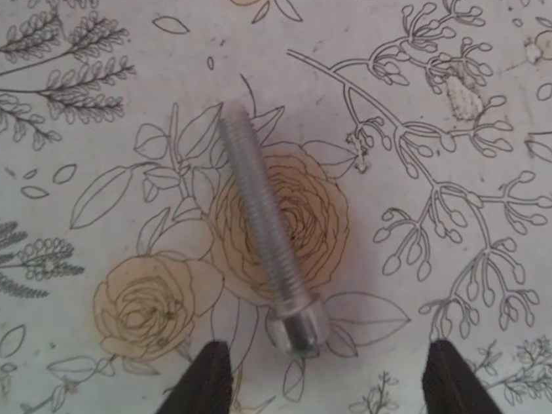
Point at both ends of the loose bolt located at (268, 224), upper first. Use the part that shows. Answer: (228, 102) and (311, 358)
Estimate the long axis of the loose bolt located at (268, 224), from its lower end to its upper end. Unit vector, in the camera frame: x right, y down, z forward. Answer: [-0.34, -0.94, -0.04]
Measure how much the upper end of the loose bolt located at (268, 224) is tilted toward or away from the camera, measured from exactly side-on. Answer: 4° toward.
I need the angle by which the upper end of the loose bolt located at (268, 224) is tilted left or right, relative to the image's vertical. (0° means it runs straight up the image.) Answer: 18° left.
